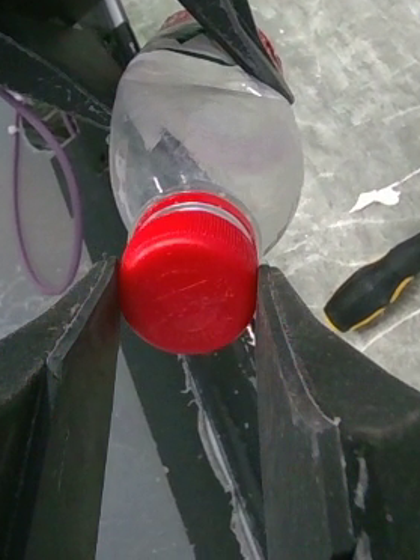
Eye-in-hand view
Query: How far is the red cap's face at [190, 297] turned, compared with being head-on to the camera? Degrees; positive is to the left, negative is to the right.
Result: 0
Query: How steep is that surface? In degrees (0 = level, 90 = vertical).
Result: 44 degrees
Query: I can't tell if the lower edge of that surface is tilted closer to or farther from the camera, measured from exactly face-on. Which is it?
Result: farther from the camera
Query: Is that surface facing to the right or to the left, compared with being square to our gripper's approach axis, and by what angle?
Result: 2 degrees to the right
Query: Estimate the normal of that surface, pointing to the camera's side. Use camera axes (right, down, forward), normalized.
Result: x=0.02, y=0.45, z=-0.89
